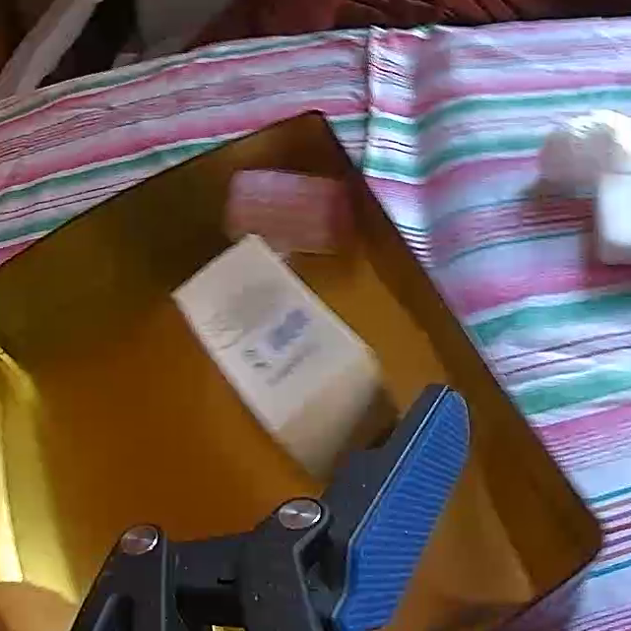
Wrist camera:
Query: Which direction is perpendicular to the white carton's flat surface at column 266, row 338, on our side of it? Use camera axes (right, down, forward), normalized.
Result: (-0.31, -0.59, -0.74)
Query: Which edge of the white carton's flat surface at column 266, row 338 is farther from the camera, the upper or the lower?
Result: the upper edge
